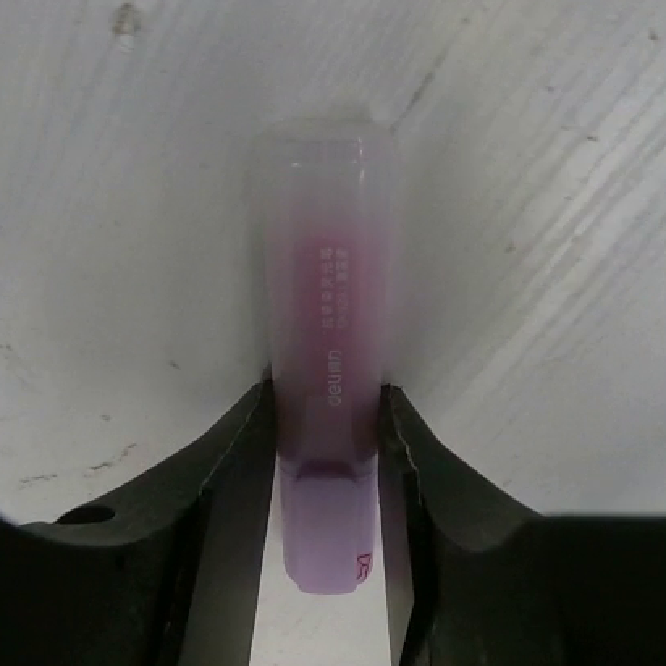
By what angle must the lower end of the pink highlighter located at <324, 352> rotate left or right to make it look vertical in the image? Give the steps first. Ends: lower <331, 594>; upper <319, 115>
Result: turn it left by 1 deg
